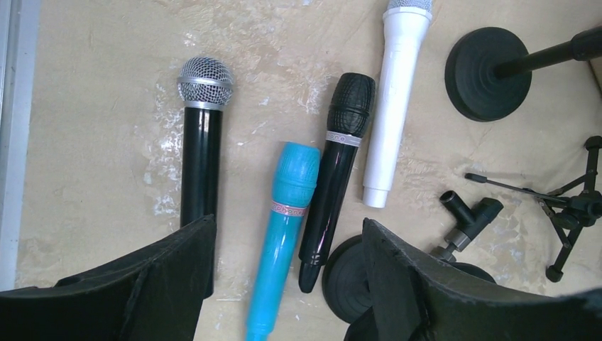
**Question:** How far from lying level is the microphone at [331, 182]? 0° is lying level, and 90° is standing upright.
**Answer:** 5°

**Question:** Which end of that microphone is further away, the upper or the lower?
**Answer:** lower

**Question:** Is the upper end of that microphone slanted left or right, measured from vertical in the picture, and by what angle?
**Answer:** 14° right

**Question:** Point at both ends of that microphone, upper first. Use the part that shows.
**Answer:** [359, 74] and [303, 292]

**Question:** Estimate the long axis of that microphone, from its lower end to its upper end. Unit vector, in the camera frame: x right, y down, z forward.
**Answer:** [0.23, -0.97, -0.11]

